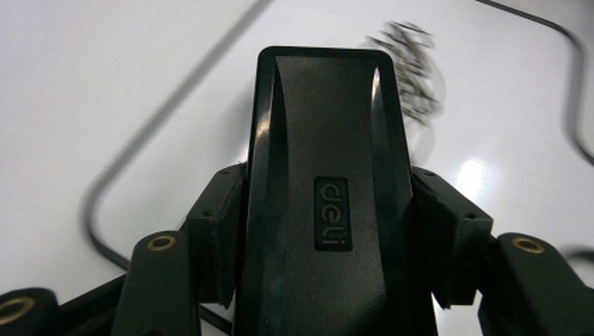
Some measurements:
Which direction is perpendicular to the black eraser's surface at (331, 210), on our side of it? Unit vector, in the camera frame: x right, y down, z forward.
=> (0.05, -0.41, -0.91)
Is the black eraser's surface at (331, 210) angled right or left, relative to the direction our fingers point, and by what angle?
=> 4 degrees right
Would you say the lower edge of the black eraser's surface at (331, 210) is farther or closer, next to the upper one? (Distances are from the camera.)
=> closer
